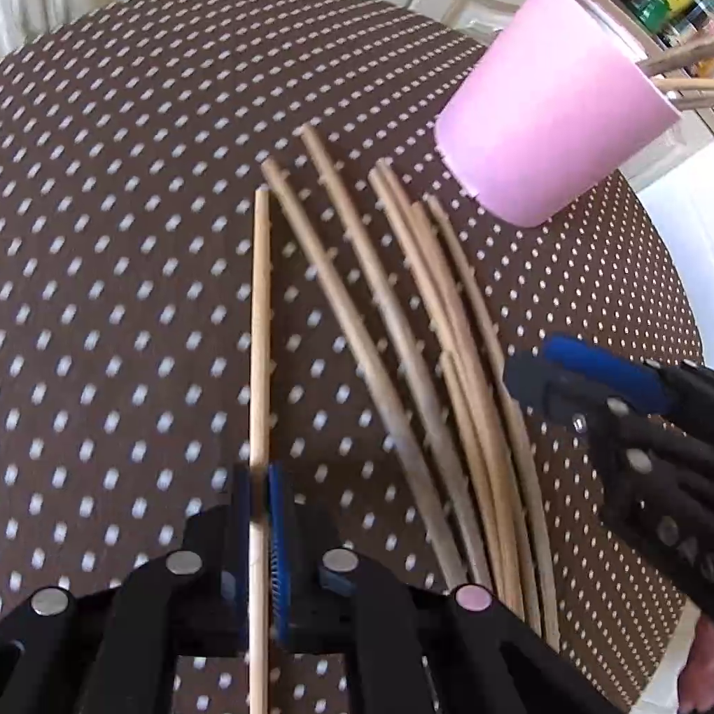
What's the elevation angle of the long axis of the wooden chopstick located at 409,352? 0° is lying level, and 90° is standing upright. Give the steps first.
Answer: Ends: upper 301,126; lower 483,589
Axis, lower to upper (right, down, forward): [-0.37, -0.93, 0.08]
Up: [0.41, -0.24, -0.88]
Result: 0°
